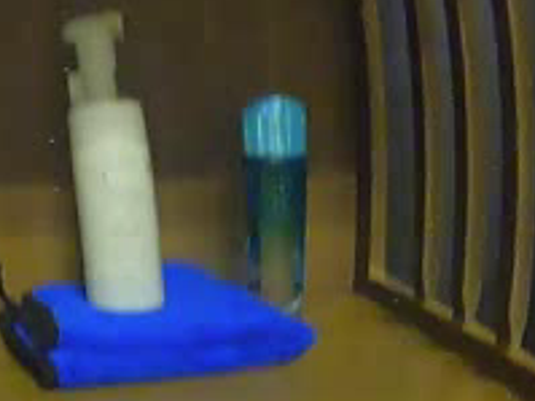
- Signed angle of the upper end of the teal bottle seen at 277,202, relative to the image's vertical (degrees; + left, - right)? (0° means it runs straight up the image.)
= 0
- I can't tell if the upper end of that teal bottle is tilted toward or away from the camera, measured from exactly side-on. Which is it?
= toward
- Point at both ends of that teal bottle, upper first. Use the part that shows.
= 272,92 and 274,312
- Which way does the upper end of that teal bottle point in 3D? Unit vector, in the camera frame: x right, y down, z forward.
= [0.01, -0.97, -0.25]
